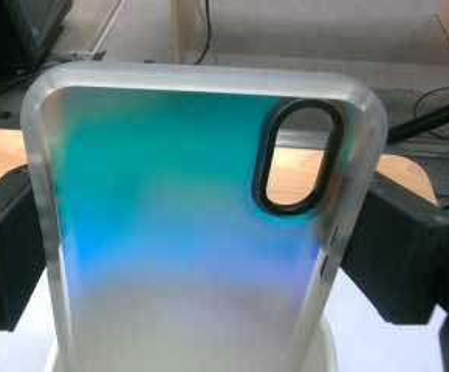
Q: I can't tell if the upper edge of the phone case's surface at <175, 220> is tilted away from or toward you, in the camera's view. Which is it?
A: toward
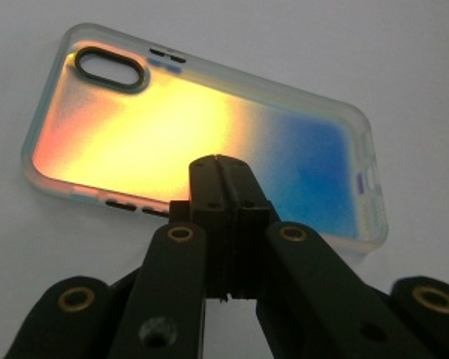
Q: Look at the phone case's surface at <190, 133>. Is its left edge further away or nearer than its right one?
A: nearer
